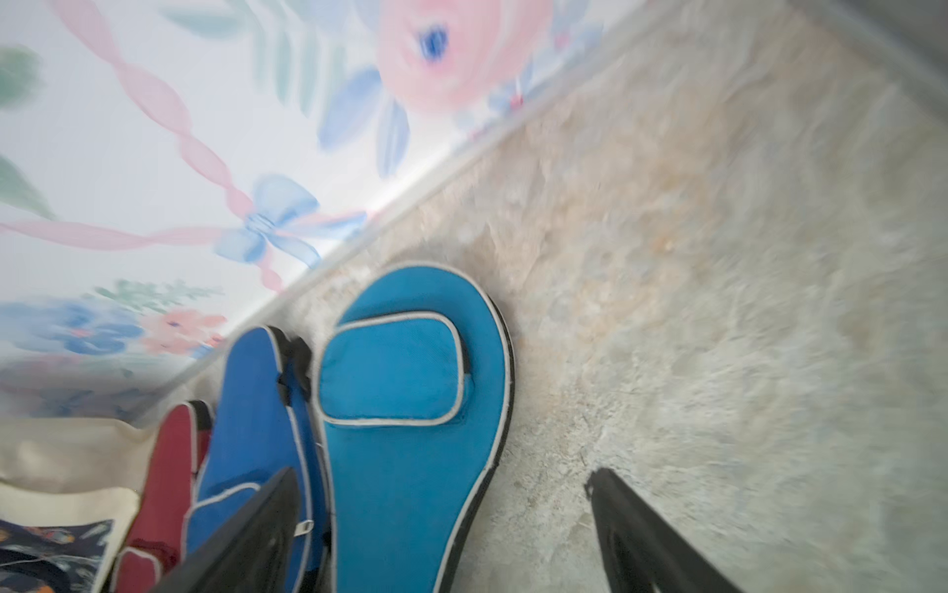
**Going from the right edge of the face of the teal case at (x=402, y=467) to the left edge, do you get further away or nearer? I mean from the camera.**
Further away.

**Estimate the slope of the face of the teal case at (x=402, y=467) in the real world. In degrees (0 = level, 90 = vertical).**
3 degrees.

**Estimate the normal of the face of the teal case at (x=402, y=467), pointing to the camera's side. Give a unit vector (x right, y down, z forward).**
(-0.46, -0.19, -0.87)

